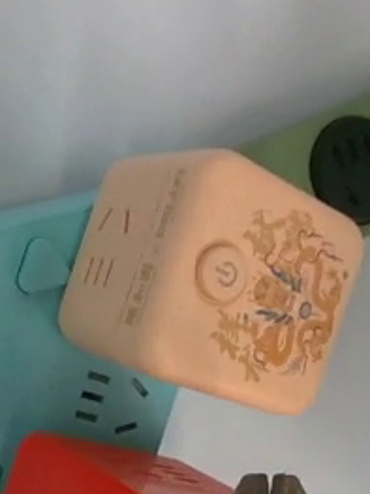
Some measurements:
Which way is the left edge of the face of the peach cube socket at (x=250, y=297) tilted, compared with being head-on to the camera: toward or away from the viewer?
Toward

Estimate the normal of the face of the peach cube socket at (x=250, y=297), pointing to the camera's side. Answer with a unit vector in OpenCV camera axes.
(0.51, 0.04, -0.86)

